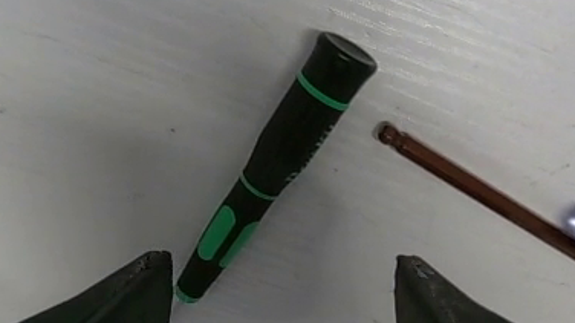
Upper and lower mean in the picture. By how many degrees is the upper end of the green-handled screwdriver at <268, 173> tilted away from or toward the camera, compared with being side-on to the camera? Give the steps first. Ends: upper <356, 45>; lower <181, 300>
Axis, lower to upper (right, down, forward): (0.52, -0.74, -0.42)
Result: Toward the camera by 29 deg.
